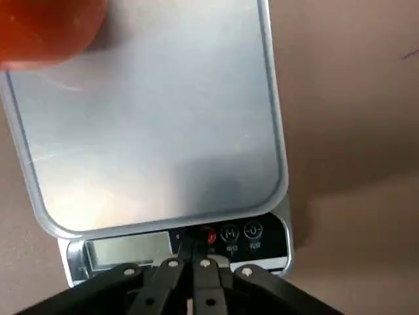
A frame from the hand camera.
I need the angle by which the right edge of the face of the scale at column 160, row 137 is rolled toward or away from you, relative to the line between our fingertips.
0°
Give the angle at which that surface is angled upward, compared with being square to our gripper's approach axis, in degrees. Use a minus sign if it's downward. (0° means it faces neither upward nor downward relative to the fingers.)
-1
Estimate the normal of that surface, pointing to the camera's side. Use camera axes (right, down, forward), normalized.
(-0.03, 0.13, -0.99)
